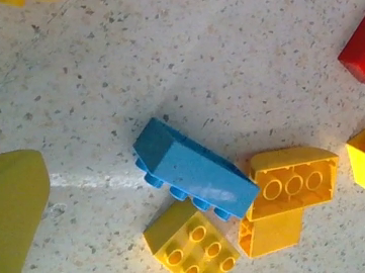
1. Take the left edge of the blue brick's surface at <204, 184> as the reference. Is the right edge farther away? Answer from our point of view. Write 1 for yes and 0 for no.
1
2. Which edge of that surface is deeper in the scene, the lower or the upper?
the lower edge
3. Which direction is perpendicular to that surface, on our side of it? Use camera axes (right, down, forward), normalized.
[0.38, 0.37, -0.85]
